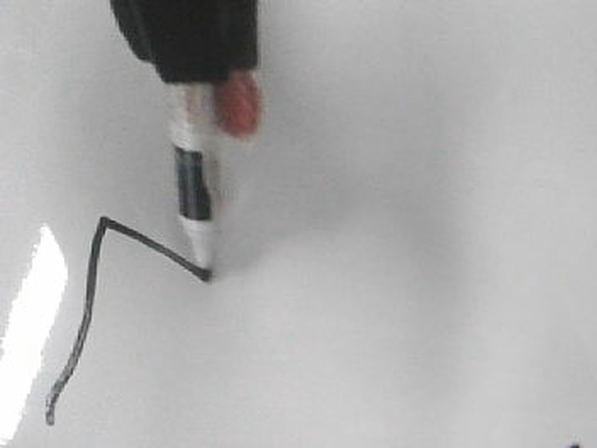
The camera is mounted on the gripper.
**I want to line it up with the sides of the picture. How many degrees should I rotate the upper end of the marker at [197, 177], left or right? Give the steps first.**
Ends: upper [191, 82]; lower [202, 268]
Result: Turn it right by 3°.

